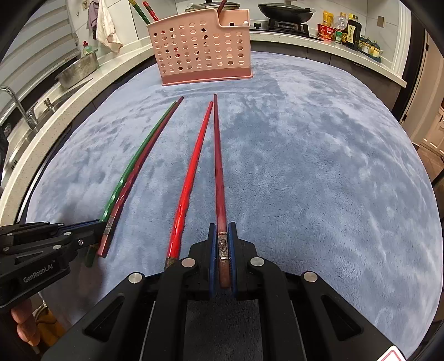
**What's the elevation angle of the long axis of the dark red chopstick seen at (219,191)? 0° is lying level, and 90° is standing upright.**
2 degrees

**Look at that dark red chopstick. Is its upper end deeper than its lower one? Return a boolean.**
True

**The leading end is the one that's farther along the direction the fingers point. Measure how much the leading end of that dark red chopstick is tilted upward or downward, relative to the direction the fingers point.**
41 degrees up

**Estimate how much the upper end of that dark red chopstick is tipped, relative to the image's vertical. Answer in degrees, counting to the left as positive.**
3

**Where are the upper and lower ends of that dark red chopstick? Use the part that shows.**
(215,94) and (225,288)

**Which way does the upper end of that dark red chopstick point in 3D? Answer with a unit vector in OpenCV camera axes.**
[-0.05, -0.80, 0.60]

